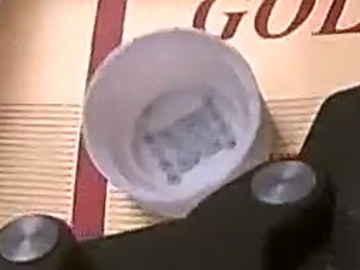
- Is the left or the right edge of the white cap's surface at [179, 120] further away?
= left
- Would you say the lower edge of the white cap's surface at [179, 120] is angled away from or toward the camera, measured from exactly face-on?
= toward
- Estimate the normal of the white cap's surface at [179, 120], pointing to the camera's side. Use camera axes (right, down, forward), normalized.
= (-0.34, -0.15, -0.93)
